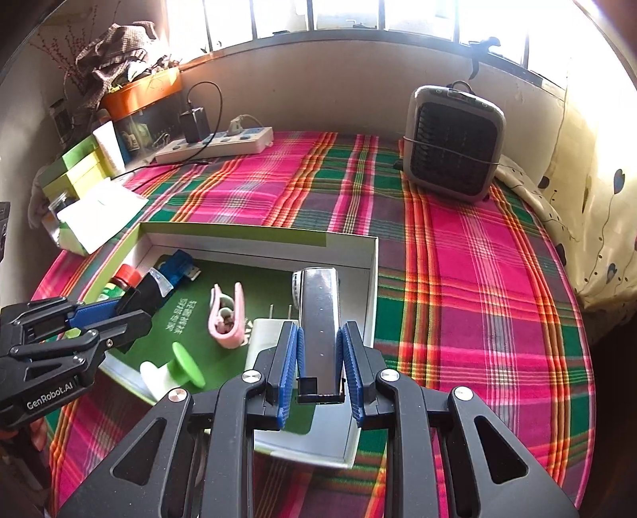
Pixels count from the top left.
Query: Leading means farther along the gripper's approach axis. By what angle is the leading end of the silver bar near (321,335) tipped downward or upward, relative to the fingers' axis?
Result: up by 36 deg
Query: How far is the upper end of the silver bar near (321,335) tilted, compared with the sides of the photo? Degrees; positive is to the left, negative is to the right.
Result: 1
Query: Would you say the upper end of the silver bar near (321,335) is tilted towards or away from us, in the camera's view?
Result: away
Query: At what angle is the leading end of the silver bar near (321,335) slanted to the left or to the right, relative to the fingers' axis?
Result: left by 1 deg
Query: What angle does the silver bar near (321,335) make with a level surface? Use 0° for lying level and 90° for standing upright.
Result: 1 deg
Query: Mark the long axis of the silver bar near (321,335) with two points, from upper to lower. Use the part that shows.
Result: (319,267) and (322,402)
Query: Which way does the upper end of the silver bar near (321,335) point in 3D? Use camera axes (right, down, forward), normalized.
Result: [-0.01, -0.75, 0.66]
